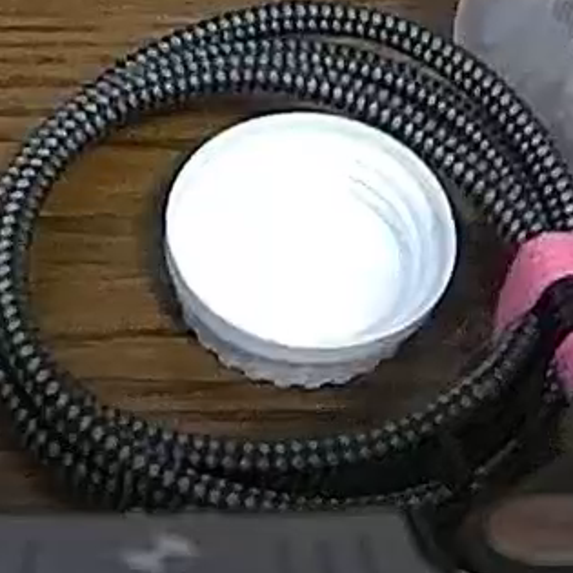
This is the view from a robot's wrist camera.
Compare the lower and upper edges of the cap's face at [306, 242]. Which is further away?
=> the upper edge
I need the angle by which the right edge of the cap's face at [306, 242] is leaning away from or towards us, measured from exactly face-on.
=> 9° away from us
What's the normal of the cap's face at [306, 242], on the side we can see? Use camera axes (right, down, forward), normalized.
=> (0.12, -0.53, -0.84)
